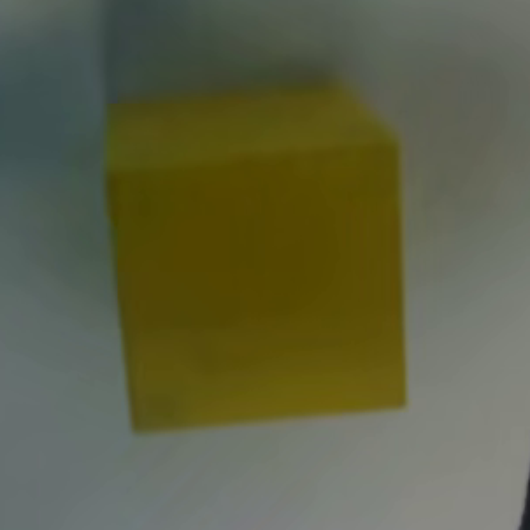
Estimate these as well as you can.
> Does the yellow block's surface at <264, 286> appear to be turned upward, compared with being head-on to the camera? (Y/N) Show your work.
Normal (right, down, forward): [0.10, 0.35, -0.93]
Result: N
